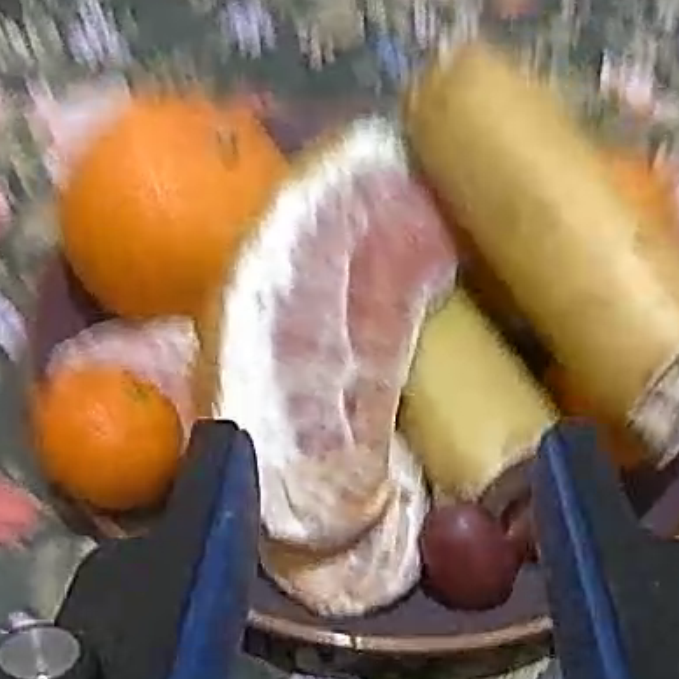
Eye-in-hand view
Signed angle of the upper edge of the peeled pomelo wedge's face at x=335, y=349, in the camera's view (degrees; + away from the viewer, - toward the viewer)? 20
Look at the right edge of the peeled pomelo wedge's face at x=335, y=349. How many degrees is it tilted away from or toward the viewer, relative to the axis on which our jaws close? Away by 36 degrees
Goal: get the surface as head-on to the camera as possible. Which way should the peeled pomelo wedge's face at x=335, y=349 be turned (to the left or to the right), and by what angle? Turn it left by 35 degrees
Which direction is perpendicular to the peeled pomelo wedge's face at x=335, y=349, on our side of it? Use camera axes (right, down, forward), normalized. x=0.55, y=-0.29, z=-0.78
